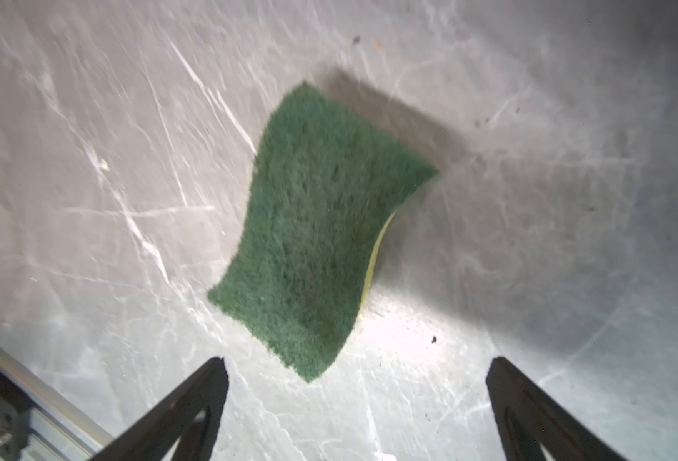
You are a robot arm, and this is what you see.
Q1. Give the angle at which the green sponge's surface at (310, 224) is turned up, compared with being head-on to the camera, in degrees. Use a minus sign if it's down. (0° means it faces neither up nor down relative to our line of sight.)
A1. -8

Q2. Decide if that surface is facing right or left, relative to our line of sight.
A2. left

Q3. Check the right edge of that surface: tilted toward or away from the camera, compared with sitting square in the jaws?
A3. toward

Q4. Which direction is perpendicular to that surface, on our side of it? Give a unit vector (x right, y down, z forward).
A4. [-0.36, 0.14, -0.92]

